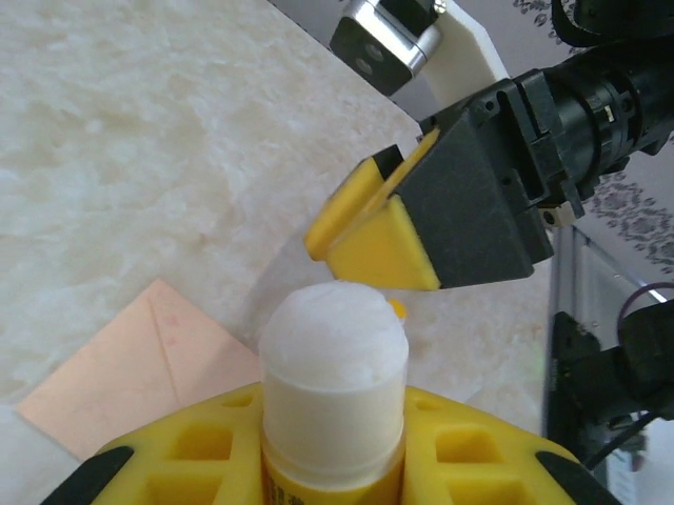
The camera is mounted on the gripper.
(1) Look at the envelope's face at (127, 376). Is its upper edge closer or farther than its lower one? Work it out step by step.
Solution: Normal (right, down, forward): (0.46, -0.51, -0.73)
Result: Farther
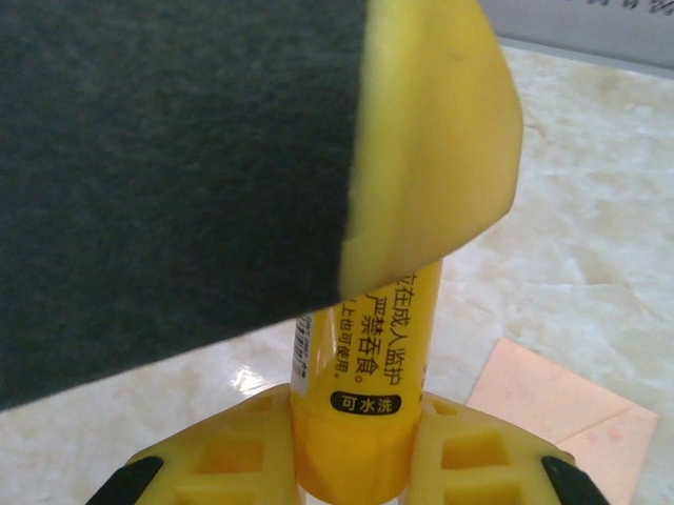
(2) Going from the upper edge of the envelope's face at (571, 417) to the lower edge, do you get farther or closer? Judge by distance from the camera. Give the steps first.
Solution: Normal (right, down, forward): (-0.16, -0.50, -0.85)
Result: Closer
